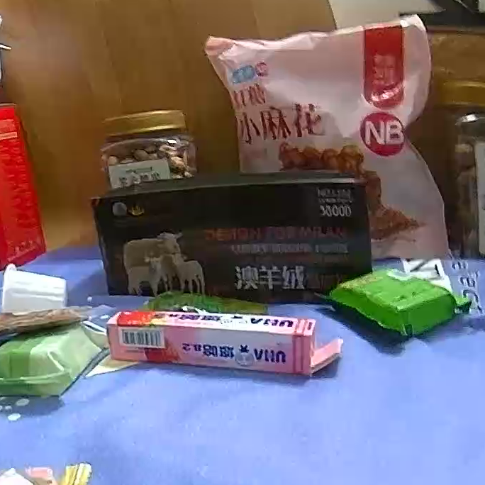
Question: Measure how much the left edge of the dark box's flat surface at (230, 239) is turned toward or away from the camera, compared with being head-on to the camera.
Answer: away by 7 degrees

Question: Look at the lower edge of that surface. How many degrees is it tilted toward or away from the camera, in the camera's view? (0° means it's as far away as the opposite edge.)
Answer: away by 10 degrees

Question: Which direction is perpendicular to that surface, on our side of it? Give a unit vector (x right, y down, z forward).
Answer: [-0.10, 0.17, -0.98]

